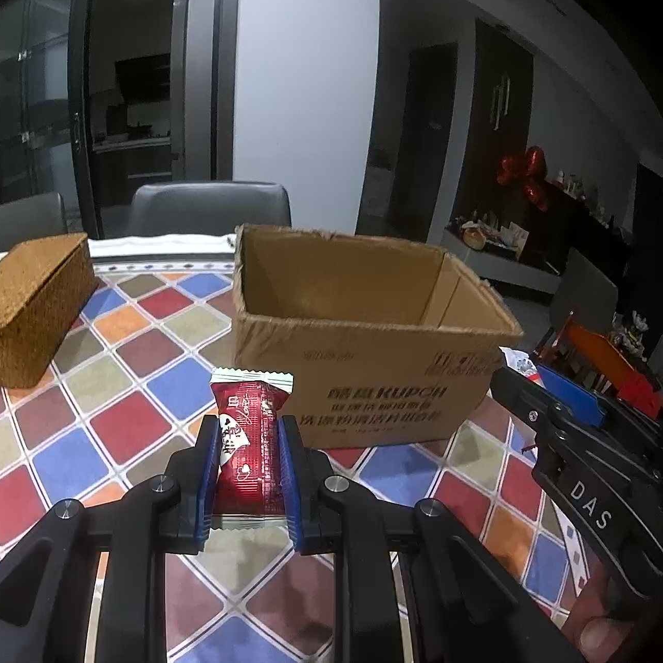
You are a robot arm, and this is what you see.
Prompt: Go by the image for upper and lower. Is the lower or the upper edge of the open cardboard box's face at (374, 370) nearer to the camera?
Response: Upper.

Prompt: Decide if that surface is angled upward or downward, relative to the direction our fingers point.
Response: Down.

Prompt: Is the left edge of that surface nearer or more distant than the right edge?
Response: Nearer.

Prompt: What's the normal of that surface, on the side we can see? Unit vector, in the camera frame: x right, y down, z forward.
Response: [0.19, 0.65, -0.74]

